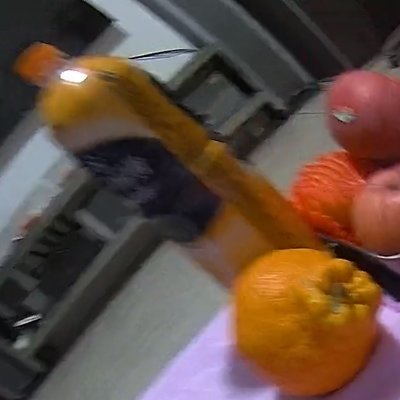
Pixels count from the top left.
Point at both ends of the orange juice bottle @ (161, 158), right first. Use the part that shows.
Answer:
(288, 279) and (22, 54)
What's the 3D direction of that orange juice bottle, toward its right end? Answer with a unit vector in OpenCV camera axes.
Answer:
[0.71, 0.69, 0.15]
